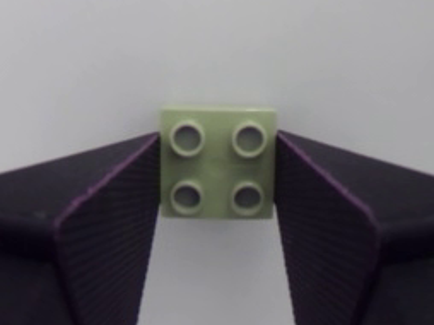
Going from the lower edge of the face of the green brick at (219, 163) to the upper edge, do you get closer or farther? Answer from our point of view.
closer
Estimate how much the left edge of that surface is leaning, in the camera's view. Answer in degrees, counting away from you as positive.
1
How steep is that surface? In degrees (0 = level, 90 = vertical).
3°
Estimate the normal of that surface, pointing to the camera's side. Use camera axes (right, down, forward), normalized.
[-0.02, 0.18, -0.98]
